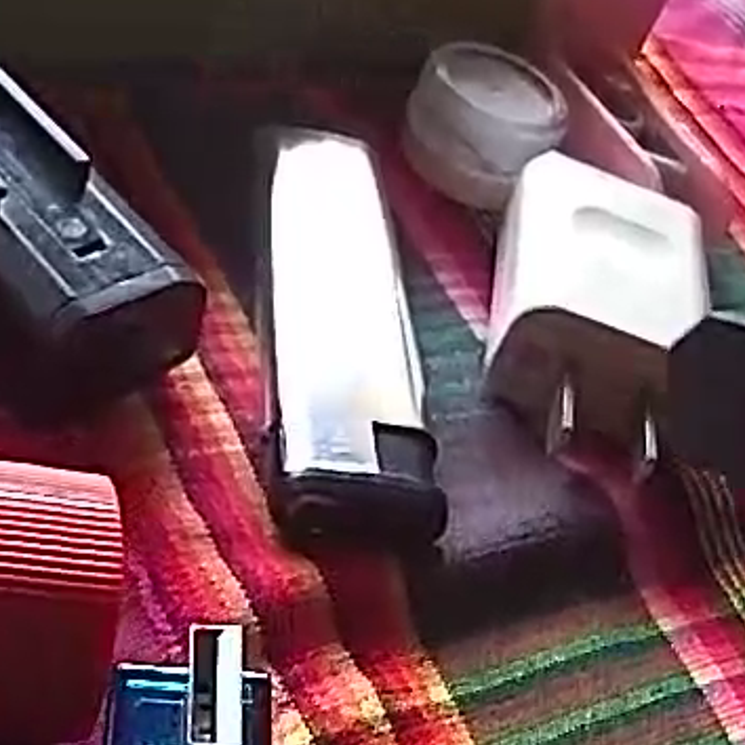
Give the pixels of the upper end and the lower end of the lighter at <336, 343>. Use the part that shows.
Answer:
<304, 124> and <363, 562>
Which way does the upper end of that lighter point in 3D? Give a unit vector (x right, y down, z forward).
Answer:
[-0.11, -0.72, 0.69]
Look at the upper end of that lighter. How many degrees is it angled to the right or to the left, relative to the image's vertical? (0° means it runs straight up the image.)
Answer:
Left by 8°.
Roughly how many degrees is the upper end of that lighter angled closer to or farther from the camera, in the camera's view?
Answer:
Farther by 47°.
